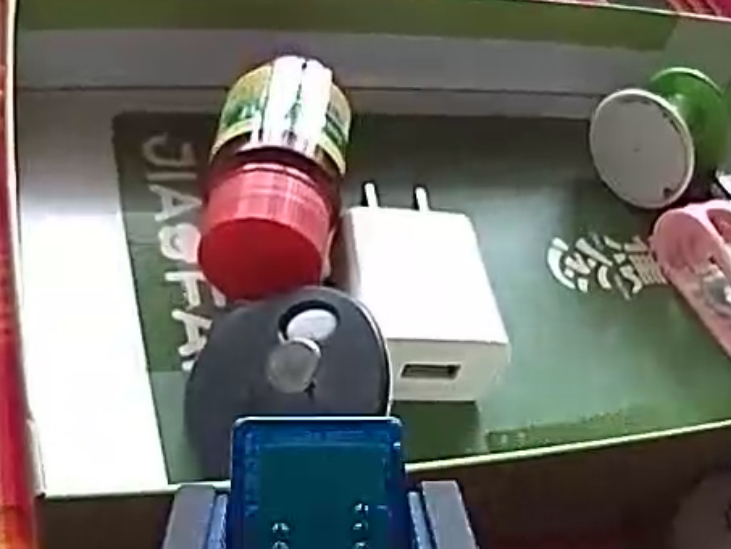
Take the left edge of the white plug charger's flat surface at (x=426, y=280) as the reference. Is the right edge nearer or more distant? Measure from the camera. more distant
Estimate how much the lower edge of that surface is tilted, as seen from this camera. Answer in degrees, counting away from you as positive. -45
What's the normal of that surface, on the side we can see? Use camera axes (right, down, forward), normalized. [0.25, -0.68, -0.69]
